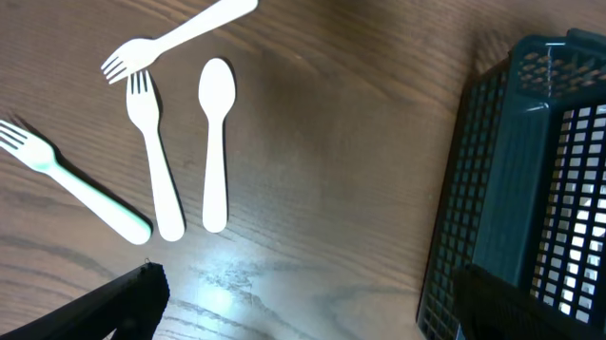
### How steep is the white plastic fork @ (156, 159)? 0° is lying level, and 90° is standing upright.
1 deg

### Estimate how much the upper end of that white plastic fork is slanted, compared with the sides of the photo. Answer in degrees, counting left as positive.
14

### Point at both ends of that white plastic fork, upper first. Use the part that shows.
(135, 71) and (176, 240)

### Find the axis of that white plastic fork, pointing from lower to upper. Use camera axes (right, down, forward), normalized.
x=-0.22, y=-0.97, z=-0.03

